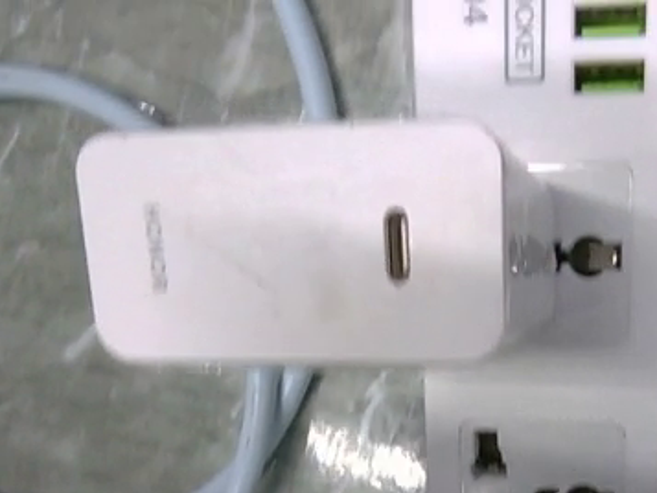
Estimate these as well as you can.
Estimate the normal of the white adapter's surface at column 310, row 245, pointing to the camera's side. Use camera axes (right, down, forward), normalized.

x=-0.39, y=-0.01, z=-0.92

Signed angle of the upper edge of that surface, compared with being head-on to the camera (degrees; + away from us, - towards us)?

1

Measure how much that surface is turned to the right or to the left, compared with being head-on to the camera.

24° to the left.

